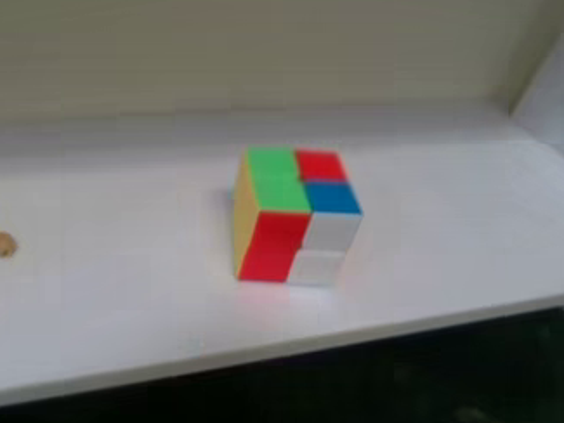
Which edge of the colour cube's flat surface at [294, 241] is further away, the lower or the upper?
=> the lower edge
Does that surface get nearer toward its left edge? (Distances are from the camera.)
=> yes
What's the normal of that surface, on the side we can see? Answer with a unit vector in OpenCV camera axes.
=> x=0.15, y=0.67, z=-0.72
